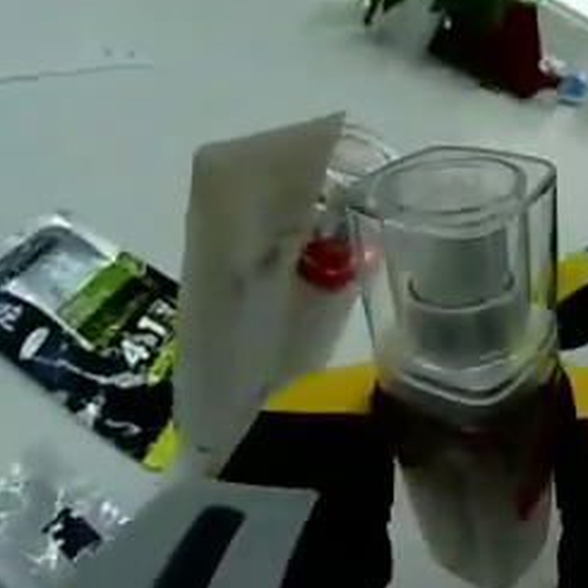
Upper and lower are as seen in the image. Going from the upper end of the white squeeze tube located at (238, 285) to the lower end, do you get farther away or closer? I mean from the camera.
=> Farther away.
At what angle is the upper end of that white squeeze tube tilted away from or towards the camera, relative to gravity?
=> 3° away from the camera.
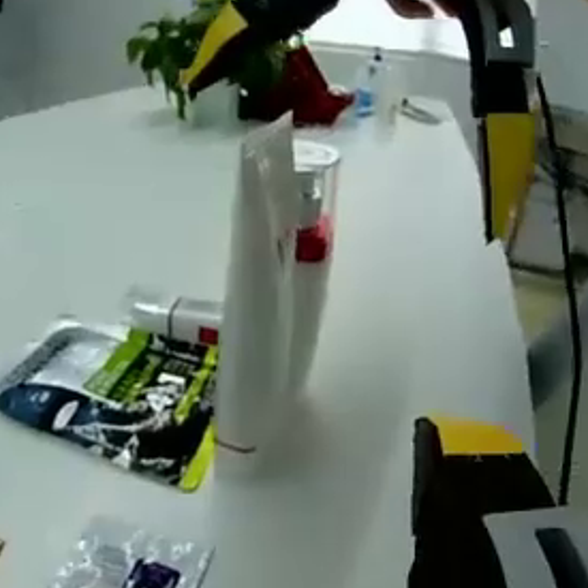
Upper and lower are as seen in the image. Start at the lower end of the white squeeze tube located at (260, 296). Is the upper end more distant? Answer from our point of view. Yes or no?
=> No.
